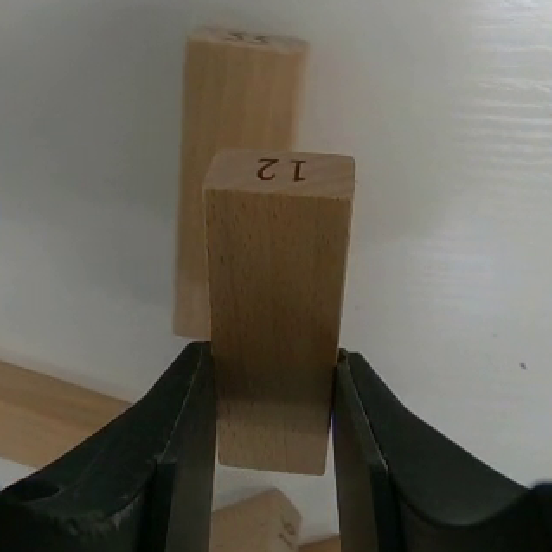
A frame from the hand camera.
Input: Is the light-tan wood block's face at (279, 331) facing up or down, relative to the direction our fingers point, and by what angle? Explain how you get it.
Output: Normal (right, down, forward): [-0.06, 0.61, -0.79]
Fingers: [0.00, -0.77, 0.64]
Result: 13° up
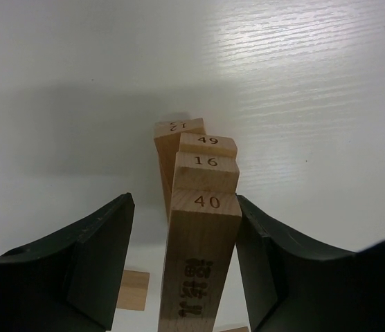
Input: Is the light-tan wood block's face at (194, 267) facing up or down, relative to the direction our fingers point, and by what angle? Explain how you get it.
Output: Normal (right, down, forward): [0.03, 0.41, -0.91]
Fingers: [-0.01, -0.76, 0.65]
Result: 25° up
